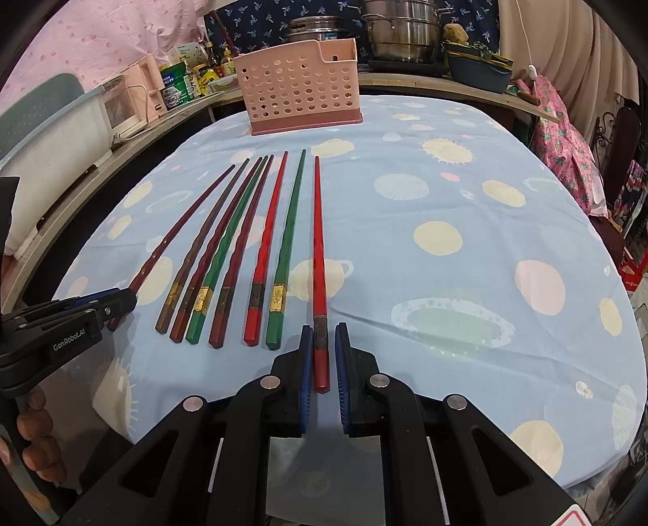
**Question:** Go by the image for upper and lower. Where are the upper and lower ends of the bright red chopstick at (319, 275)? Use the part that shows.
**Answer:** (316, 156) and (322, 393)

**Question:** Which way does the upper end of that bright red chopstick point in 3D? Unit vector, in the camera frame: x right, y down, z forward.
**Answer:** (-0.03, -0.74, 0.67)

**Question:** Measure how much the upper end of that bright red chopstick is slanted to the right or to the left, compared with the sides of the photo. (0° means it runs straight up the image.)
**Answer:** 1 degree left

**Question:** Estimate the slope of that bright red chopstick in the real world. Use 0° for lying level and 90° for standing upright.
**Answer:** 0 degrees

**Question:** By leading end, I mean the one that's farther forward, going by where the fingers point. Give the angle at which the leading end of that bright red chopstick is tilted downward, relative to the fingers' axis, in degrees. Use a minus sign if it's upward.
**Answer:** -35

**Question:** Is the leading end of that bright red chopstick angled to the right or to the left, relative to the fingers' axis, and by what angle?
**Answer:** 2 degrees left

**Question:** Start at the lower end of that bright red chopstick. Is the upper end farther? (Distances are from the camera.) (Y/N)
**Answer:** Y

